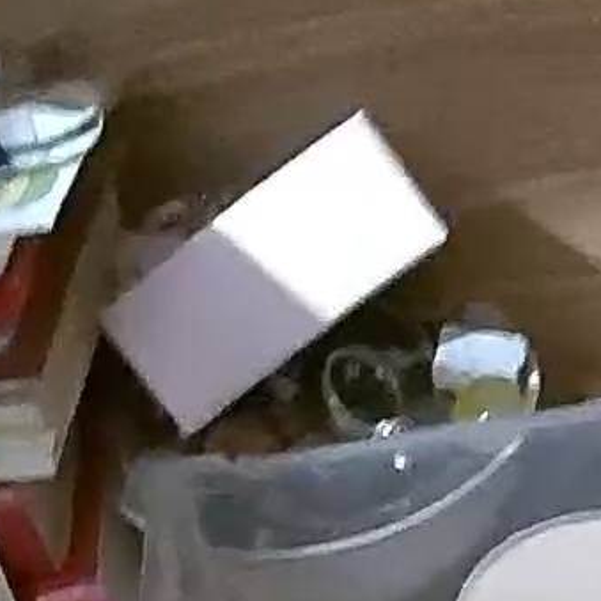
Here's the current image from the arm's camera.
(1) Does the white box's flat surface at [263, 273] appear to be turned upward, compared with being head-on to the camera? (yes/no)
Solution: No.
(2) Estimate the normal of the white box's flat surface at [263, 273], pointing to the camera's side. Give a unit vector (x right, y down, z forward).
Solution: x=-0.05, y=0.21, z=-0.98
